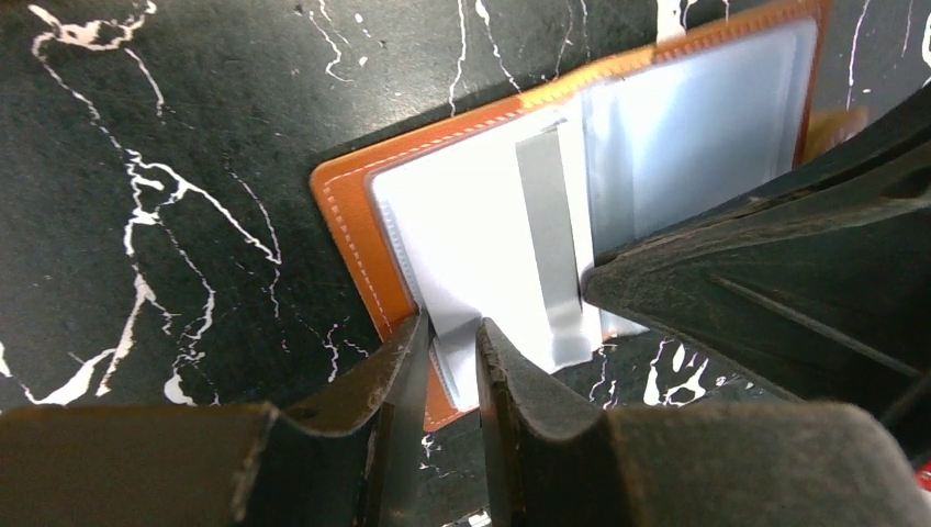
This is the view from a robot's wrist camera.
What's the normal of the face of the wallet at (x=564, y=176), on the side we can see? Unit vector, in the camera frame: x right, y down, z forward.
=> x=0.32, y=0.34, z=-0.88
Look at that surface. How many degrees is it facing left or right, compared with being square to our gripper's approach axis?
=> 20 degrees right
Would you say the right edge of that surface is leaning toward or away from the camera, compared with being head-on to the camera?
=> Away
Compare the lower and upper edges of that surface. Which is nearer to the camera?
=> Upper
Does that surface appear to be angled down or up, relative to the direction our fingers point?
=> Up
